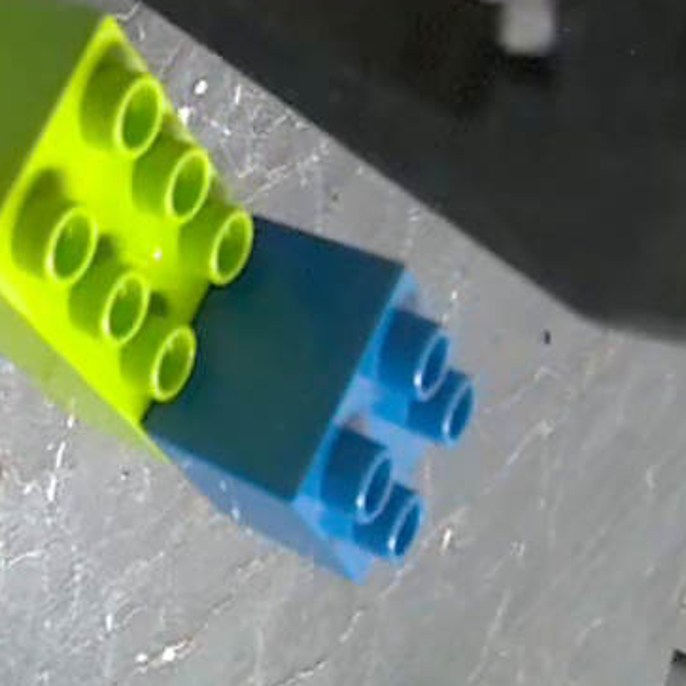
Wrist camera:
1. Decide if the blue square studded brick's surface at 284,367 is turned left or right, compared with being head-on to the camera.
left
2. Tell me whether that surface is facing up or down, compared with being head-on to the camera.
up
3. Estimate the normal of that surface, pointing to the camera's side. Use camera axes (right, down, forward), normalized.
x=-0.12, y=-0.31, z=-0.95
